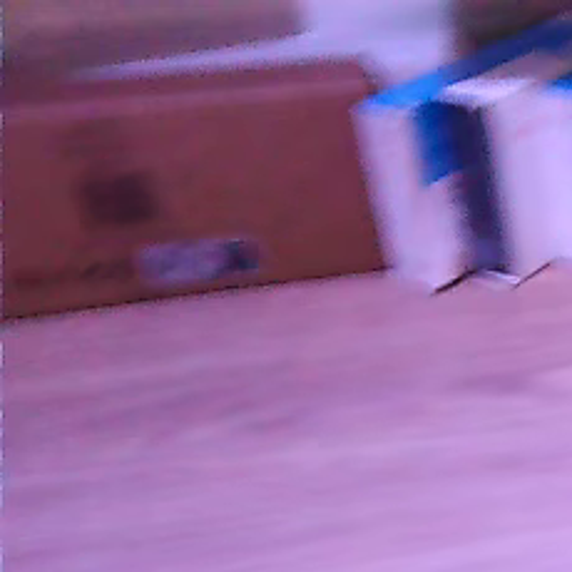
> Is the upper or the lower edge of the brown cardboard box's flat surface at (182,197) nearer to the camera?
upper
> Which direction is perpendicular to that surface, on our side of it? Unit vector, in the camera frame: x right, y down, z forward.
x=0.03, y=0.41, z=-0.91
